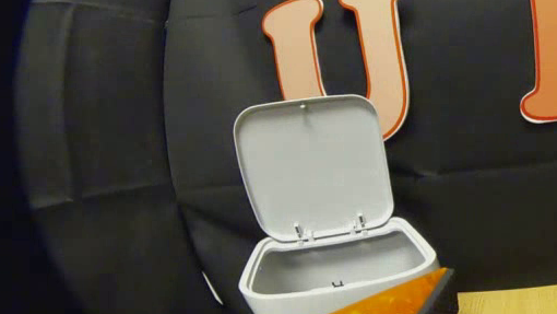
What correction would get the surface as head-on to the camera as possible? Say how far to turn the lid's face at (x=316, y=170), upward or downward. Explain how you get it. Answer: Normal (right, down, forward): x=-0.07, y=0.16, z=-0.99
Result: turn it 11° up
